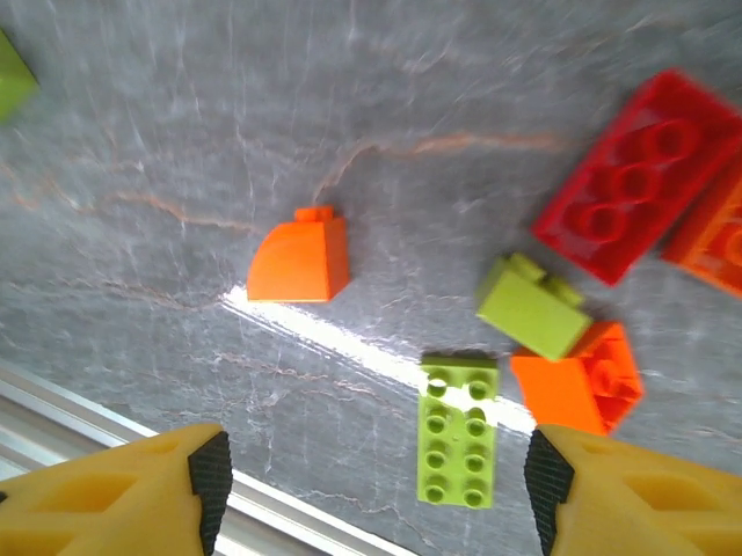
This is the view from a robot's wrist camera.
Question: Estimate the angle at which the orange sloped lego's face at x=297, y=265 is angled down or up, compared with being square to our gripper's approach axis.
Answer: Up by 15 degrees.

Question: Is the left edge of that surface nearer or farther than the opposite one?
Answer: Farther.

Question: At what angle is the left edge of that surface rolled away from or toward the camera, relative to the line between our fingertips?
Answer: Away by 9 degrees.

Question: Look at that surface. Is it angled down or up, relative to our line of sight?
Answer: Down.

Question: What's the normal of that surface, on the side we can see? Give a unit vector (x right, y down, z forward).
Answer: (-0.18, 0.20, -0.96)

